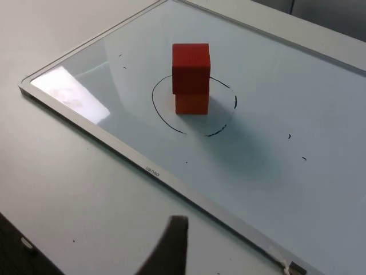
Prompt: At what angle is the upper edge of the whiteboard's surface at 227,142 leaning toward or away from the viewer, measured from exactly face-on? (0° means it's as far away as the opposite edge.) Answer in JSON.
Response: {"direction": "away", "degrees": 41}

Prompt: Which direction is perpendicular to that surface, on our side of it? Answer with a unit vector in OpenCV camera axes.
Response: (0.01, -0.67, -0.74)

